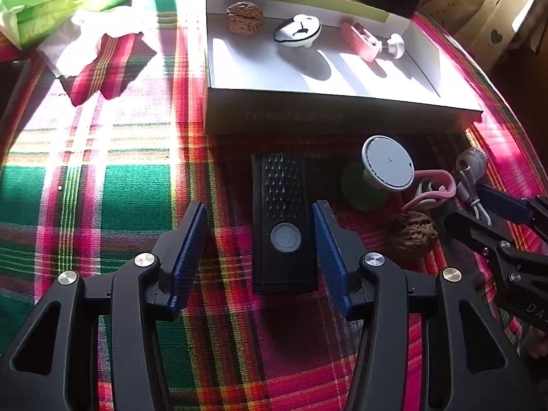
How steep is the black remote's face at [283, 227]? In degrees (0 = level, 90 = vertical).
8°.

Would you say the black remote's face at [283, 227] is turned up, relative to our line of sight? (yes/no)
Yes.

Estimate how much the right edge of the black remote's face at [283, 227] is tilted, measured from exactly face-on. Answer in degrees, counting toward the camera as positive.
-8

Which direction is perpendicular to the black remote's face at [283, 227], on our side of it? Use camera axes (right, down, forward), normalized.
[0.10, -0.36, -0.93]

